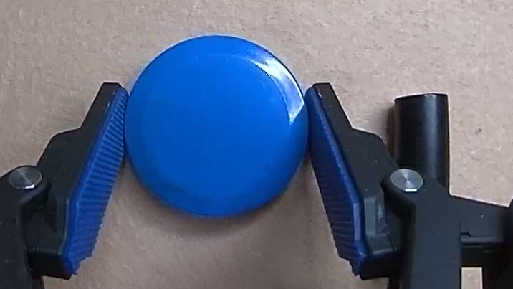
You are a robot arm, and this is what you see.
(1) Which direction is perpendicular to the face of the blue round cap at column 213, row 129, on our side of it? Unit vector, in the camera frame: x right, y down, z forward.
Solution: (0.02, 0.10, -0.99)
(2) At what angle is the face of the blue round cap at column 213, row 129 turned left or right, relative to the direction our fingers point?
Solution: left by 5°
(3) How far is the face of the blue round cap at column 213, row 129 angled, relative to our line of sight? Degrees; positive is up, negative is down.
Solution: -4
